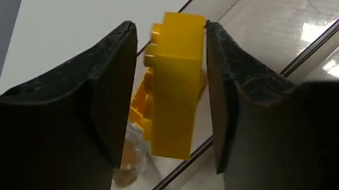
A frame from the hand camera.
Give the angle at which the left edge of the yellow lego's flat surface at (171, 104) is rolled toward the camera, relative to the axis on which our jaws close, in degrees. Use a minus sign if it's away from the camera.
0
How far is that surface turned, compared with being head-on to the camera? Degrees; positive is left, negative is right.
3
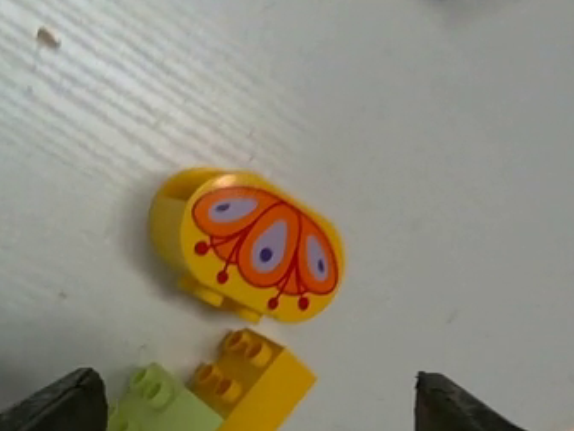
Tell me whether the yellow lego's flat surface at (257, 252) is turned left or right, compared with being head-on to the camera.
right
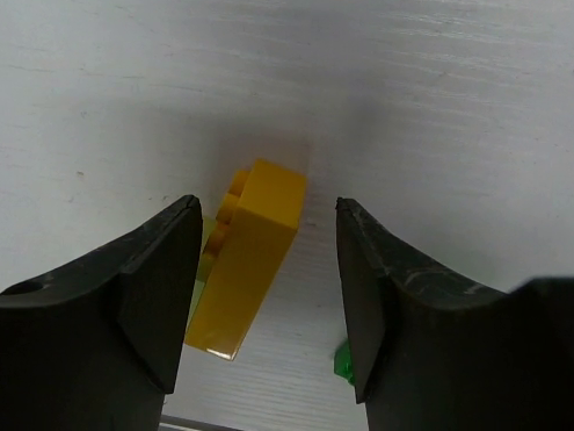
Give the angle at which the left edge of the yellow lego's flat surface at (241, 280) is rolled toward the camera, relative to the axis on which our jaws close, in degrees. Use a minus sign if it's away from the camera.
-7
